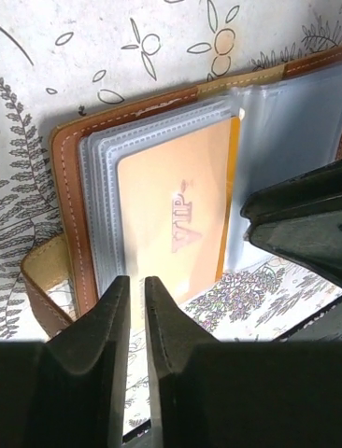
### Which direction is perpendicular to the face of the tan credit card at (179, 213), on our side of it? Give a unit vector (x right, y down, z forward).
(0.64, 0.46, -0.62)

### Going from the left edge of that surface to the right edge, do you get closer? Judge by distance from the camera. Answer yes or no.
No.

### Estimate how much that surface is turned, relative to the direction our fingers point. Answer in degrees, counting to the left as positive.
-37

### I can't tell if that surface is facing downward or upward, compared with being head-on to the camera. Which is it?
Downward.

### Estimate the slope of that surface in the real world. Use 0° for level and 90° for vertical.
4 degrees.

